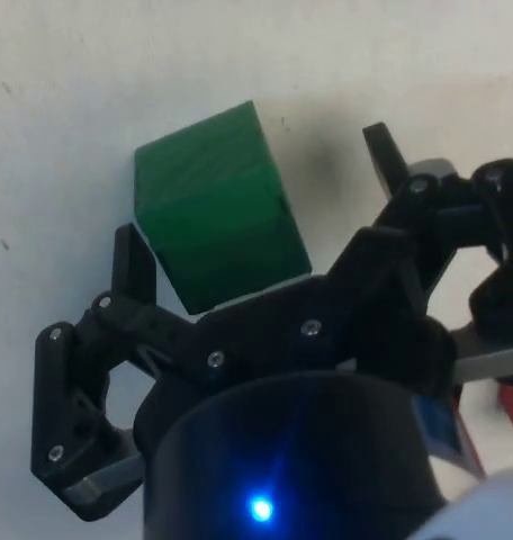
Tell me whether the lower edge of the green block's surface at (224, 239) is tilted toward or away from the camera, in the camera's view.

Away.

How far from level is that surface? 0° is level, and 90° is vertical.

2°.

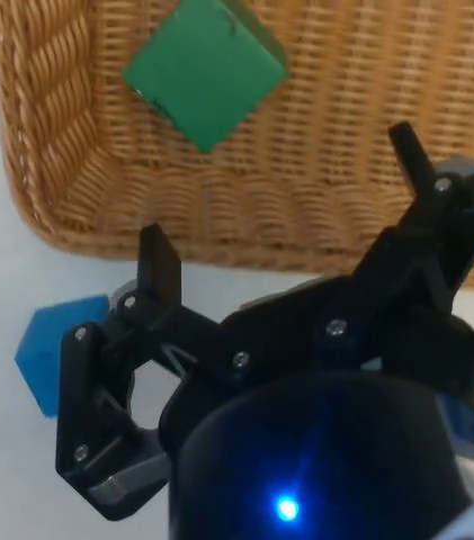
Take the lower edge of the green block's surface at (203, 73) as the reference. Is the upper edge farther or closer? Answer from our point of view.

Closer.

